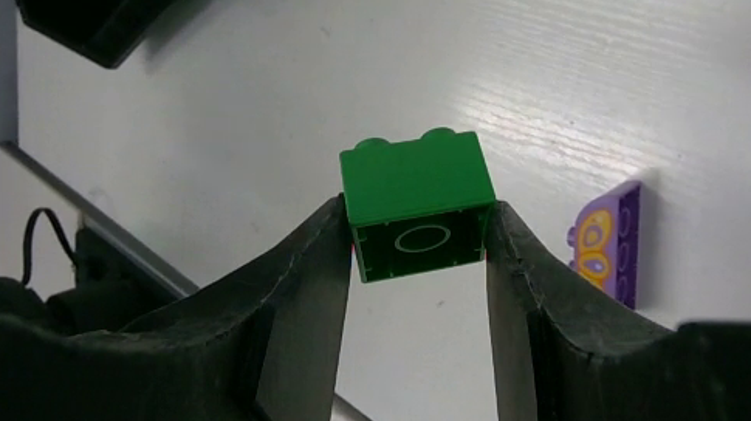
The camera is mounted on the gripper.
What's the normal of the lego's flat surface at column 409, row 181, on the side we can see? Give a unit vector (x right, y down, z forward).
(-0.07, -0.46, -0.89)

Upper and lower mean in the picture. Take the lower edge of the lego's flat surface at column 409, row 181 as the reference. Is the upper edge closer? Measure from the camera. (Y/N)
N

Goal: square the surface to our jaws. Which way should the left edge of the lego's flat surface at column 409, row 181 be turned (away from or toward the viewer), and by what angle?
Turn it away from the viewer by 2°.

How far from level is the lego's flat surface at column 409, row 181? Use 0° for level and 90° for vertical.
55°.

